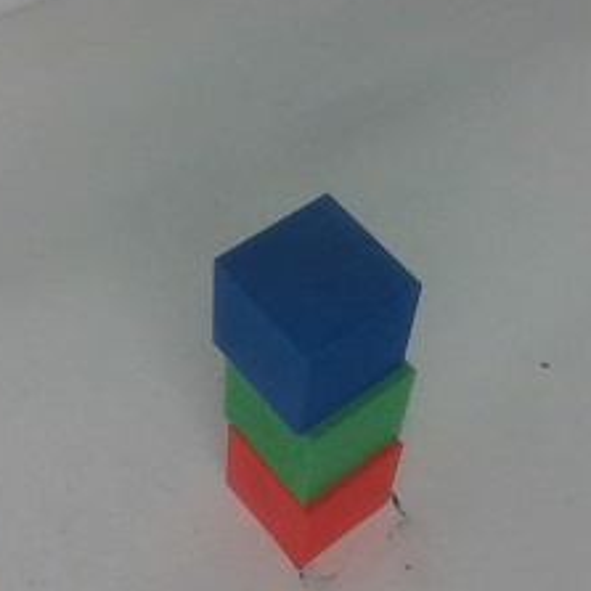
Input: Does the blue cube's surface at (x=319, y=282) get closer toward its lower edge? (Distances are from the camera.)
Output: yes
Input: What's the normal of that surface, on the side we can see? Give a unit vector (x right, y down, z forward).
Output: x=0.02, y=-0.55, z=-0.83
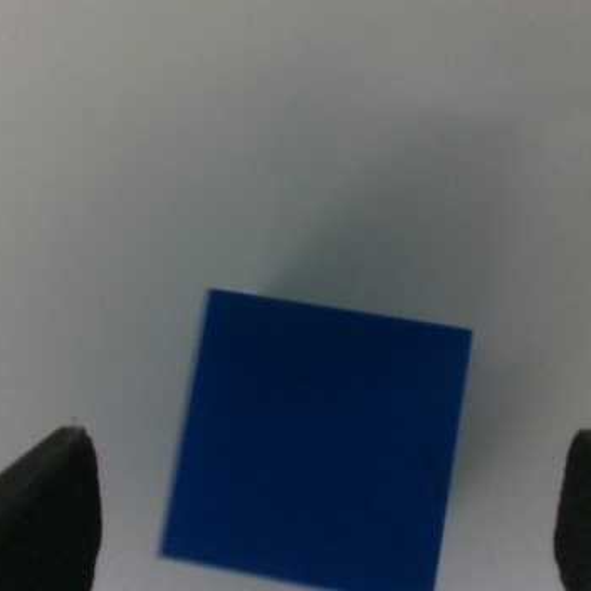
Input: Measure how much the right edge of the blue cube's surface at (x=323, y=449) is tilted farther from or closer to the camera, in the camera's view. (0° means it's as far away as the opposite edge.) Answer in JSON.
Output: {"direction": "closer", "degrees": 1}
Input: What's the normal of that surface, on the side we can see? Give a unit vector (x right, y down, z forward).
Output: x=-0.05, y=-0.15, z=-0.99
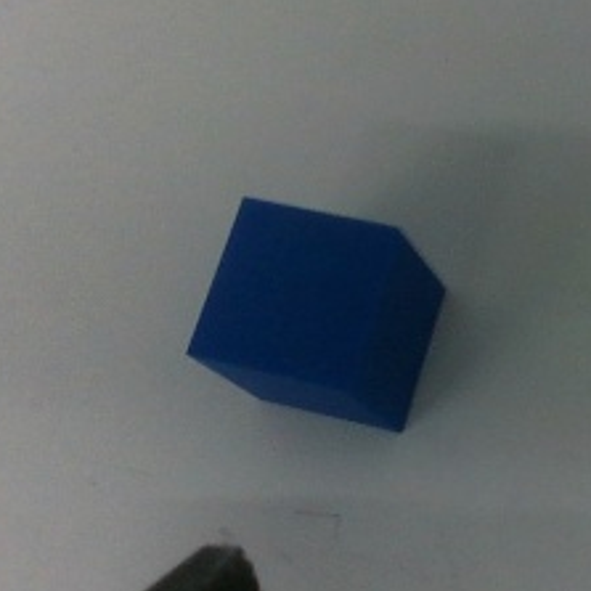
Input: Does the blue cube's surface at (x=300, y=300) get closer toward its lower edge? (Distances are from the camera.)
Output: yes
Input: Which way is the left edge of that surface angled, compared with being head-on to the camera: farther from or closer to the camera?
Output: farther
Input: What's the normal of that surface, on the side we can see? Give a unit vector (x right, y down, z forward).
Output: x=-0.34, y=-0.37, z=-0.87
